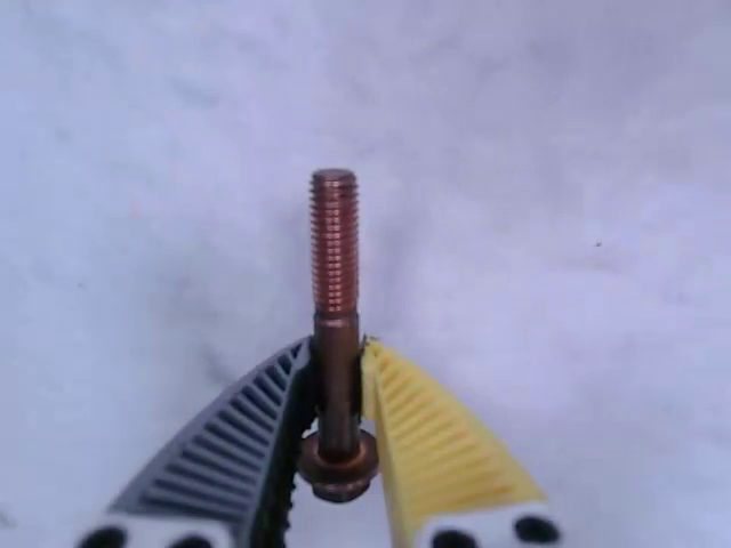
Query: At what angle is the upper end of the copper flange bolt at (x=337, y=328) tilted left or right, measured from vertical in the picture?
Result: Left by 2 degrees
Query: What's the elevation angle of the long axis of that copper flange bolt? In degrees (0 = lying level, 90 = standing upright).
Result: 2 degrees
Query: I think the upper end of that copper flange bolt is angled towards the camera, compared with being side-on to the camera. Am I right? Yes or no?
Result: Yes
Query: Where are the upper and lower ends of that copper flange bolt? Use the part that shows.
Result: (x=332, y=169) and (x=342, y=501)
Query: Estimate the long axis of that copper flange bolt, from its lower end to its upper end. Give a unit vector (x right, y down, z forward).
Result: [-0.01, -0.94, -0.35]
